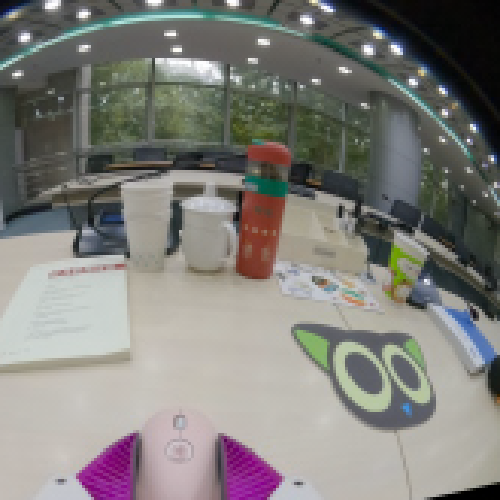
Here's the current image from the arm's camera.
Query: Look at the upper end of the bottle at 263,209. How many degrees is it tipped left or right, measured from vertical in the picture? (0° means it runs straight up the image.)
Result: 8 deg right
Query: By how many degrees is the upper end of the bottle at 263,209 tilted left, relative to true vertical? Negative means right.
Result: 0
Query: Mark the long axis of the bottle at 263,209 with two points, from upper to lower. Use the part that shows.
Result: 270,142 and 252,277
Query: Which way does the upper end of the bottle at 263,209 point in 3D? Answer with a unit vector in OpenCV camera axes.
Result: [0.17, -0.94, -0.28]
